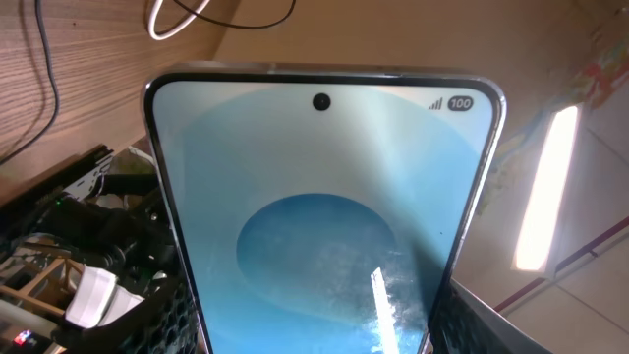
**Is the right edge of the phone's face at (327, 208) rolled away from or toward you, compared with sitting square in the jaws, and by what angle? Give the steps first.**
Normal (right, down, forward): [-0.02, 0.43, -0.90]
Line between the fingertips: [1.00, 0.01, 0.00]
Result: 1 deg toward

